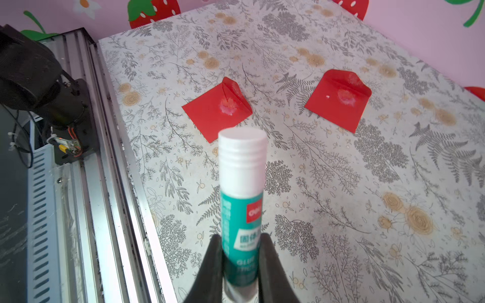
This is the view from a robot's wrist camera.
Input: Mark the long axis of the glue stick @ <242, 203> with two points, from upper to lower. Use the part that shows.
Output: <242, 127> and <241, 301>
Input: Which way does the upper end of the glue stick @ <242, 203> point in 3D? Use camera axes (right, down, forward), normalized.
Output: (0.00, -0.96, -0.27)
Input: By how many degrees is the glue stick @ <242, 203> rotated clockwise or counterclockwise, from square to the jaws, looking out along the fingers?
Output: 1° counterclockwise
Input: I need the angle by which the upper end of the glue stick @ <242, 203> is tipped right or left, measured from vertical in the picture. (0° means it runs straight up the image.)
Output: 0°
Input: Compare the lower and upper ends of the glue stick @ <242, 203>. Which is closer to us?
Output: Upper
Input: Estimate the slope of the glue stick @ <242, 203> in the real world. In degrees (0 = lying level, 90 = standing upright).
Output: 43°
